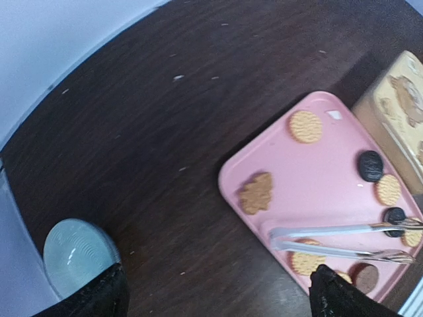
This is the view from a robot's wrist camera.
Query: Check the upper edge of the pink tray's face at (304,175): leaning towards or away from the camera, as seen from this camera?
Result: away from the camera
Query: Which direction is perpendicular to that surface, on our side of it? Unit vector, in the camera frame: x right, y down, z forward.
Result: (-0.04, -0.25, -0.97)
